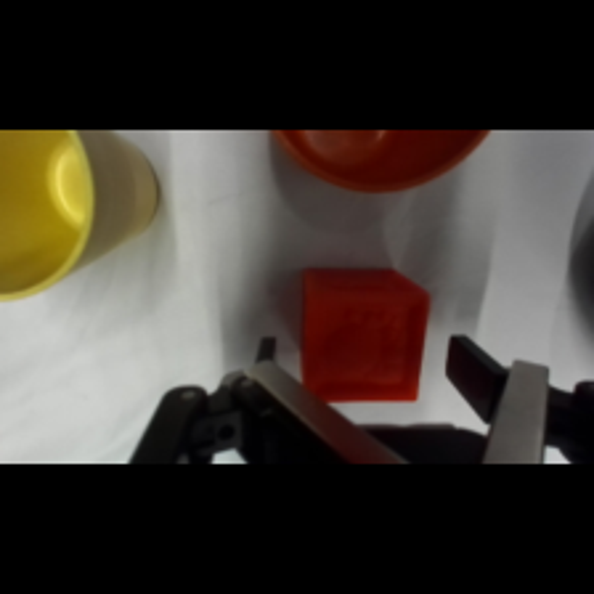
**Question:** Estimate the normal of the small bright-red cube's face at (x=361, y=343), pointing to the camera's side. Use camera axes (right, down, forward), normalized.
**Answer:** x=-0.01, y=0.24, z=-0.97

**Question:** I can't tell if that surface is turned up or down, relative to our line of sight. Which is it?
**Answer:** Down.

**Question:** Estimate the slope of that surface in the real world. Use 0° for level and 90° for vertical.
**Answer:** 2 degrees.

